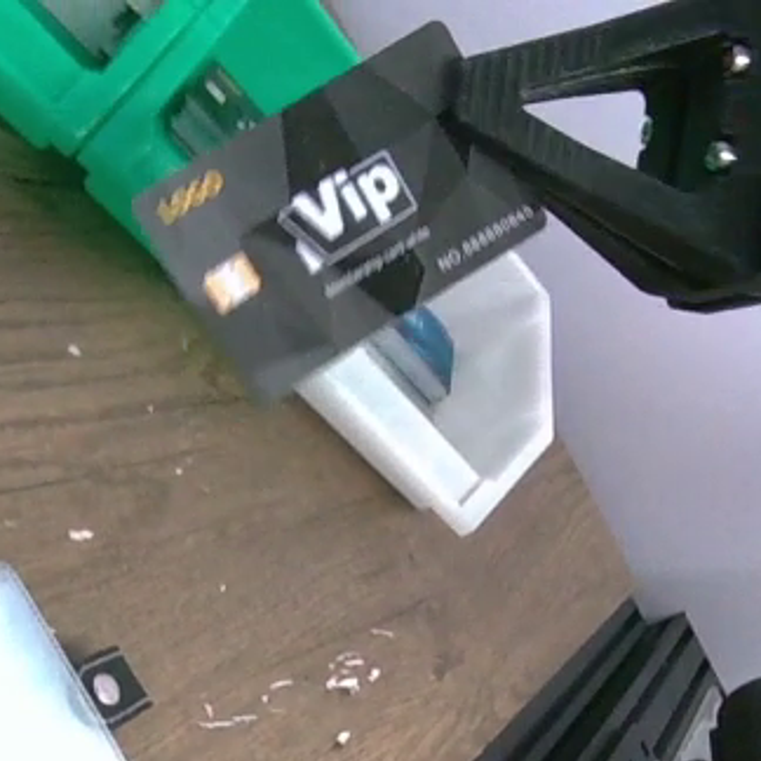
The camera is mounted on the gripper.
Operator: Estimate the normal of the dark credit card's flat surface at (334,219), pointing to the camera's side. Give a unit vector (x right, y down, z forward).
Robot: [0.19, -0.14, -0.97]
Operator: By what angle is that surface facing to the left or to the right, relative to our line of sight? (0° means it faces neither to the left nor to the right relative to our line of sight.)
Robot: 9° to the right
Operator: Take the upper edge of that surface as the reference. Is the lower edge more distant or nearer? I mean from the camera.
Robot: nearer
